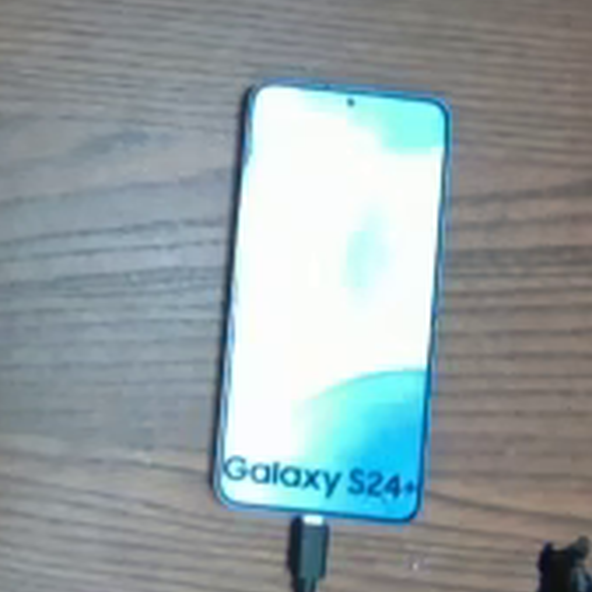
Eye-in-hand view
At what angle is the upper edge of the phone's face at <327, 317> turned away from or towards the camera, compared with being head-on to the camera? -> 1° away from the camera
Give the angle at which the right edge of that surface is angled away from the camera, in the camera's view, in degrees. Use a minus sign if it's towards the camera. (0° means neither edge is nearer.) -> 19
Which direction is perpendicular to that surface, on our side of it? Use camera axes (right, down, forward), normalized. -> x=0.29, y=-0.03, z=-0.96
